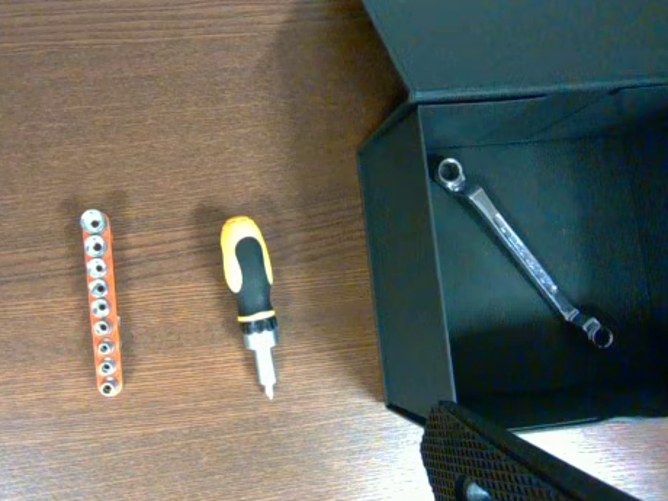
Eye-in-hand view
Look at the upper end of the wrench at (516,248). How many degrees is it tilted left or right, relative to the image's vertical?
40° left.
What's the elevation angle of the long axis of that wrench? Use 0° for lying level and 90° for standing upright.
1°.
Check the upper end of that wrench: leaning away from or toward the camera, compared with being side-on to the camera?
Toward the camera.
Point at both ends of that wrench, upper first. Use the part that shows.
(442,159) and (601,350)
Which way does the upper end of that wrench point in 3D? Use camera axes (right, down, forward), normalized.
(-0.62, -0.78, -0.12)
